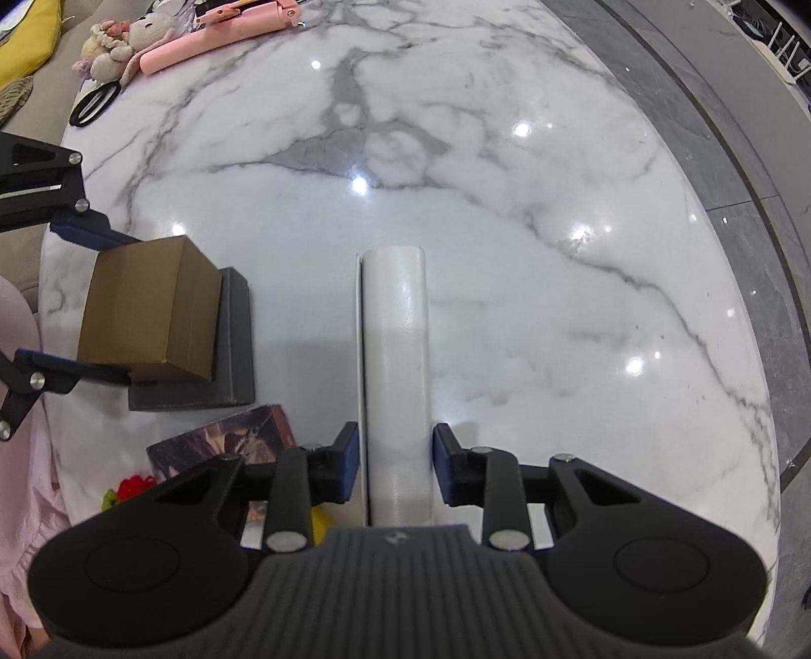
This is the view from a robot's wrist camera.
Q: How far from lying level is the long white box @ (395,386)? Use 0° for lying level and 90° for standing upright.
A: 3°.
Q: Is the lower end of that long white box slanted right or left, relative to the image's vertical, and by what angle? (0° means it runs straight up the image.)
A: 2° right.
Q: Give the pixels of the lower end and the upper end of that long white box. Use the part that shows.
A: (400,526) and (391,246)
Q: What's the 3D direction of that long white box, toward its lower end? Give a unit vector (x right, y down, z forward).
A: x=0.04, y=0.97, z=-0.25
